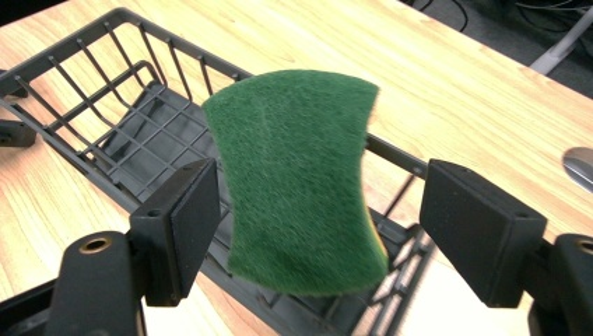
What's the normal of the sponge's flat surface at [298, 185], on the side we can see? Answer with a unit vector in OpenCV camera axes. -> (-0.21, 0.18, -0.96)
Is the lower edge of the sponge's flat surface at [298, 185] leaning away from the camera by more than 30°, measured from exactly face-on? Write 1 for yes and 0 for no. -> 0
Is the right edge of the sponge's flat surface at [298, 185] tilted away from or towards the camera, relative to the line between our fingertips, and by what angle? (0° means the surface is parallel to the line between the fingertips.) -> towards the camera by 12°
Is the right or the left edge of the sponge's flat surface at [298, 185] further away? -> the left edge
